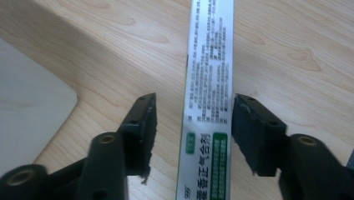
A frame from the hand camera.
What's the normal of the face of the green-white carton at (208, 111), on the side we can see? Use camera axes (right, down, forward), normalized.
x=-0.03, y=-0.21, z=-0.98

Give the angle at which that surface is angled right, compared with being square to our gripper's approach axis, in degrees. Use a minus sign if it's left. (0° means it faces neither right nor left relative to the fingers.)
-3

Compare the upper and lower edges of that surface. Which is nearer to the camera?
lower

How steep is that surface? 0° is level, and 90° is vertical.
0°

